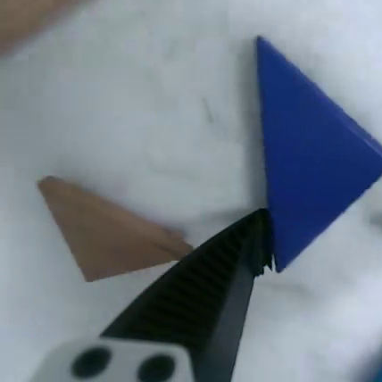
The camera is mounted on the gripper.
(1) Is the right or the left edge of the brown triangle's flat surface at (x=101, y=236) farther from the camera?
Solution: the left edge
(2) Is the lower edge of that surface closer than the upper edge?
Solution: no
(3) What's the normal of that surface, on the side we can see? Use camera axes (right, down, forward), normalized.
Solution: [-0.25, 0.42, -0.87]
